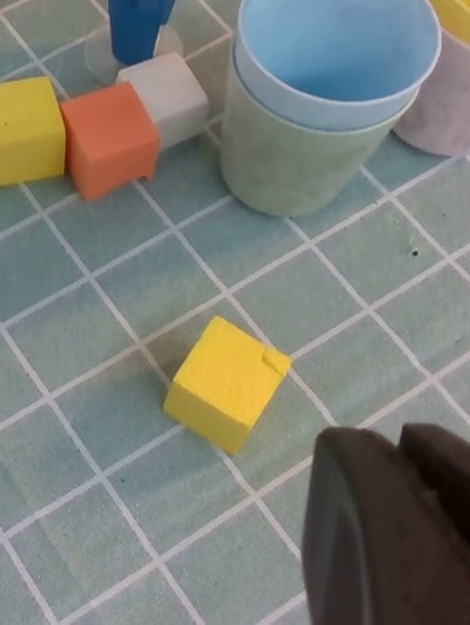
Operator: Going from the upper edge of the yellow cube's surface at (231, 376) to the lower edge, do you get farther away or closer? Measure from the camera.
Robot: closer
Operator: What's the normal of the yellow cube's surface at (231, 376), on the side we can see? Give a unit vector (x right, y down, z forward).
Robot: [0.17, -0.43, -0.88]
